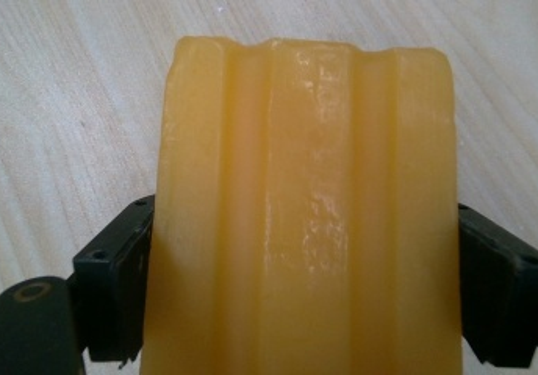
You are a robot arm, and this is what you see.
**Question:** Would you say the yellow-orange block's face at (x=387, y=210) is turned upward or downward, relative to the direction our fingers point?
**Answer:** Up

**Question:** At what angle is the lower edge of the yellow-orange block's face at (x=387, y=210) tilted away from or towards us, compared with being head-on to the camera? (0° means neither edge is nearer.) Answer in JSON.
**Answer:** {"direction": "towards", "degrees": 3}

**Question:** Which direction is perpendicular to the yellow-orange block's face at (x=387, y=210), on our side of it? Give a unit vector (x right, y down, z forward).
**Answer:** x=0.01, y=-0.12, z=-0.99

